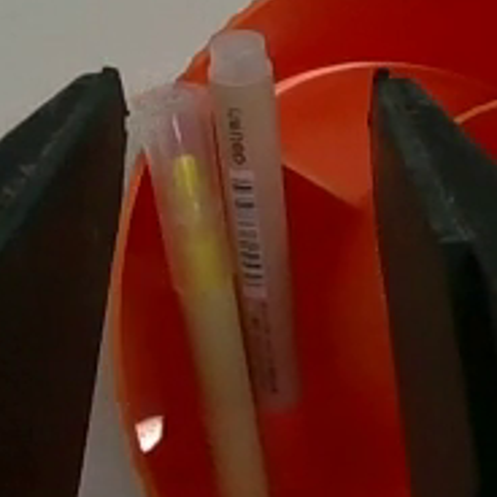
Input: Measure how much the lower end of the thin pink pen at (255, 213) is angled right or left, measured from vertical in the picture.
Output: Right by 6°.
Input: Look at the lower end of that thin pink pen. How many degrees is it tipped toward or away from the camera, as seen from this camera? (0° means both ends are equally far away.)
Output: Away by 23°.
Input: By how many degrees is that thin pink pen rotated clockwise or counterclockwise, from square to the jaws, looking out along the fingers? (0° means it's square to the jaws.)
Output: Counterclockwise by 7°.
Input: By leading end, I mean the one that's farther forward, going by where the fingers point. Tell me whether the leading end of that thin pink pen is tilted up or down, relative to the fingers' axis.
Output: Up.
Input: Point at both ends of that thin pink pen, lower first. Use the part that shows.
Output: (276, 410) and (235, 29)
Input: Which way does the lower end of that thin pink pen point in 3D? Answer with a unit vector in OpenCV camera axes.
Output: (0.11, 0.91, 0.40)
